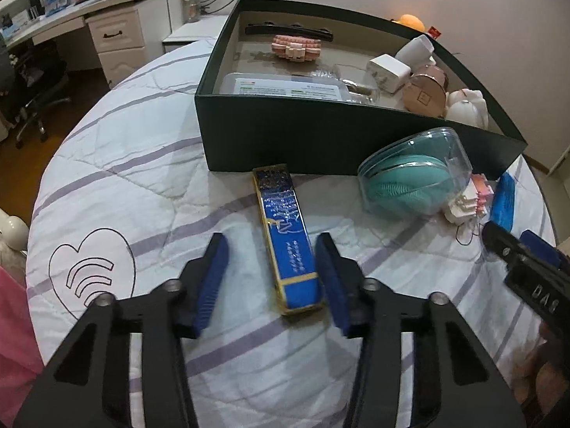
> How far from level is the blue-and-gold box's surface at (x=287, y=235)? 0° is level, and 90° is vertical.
1°
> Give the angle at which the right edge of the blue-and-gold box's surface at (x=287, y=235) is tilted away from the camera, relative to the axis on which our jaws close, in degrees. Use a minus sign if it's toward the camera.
3
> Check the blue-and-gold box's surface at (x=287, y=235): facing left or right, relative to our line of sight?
Right
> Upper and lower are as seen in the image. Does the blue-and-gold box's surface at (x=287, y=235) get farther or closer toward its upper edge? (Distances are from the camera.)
Farther
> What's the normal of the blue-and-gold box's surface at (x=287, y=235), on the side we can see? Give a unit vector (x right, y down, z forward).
x=0.12, y=-0.47, z=-0.88
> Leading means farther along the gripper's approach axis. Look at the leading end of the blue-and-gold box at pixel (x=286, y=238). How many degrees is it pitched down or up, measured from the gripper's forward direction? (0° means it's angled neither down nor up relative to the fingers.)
Up by 40°
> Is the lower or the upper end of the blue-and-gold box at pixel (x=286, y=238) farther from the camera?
The upper end
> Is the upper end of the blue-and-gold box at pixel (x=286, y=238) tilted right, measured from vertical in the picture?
No
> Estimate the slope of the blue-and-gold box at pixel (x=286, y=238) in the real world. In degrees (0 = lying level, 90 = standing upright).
1°
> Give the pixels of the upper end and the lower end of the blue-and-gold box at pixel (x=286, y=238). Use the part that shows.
(x=270, y=165) and (x=302, y=311)
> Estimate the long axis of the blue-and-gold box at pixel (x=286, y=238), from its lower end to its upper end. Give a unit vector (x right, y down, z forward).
x=-0.20, y=-0.88, z=0.42
